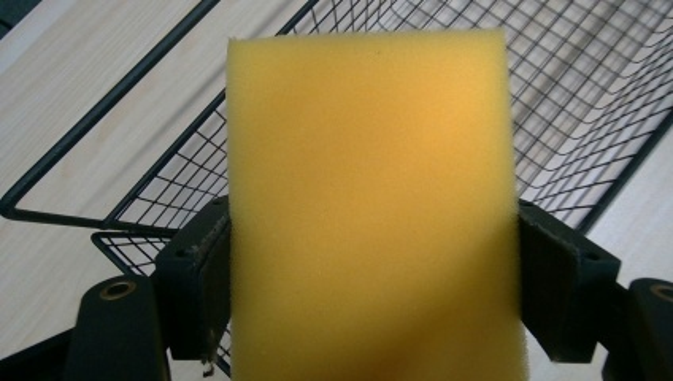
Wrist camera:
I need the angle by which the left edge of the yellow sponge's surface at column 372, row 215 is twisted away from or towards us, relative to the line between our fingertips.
away by 1°
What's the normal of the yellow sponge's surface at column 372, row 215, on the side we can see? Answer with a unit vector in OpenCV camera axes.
(-0.01, -0.02, -1.00)
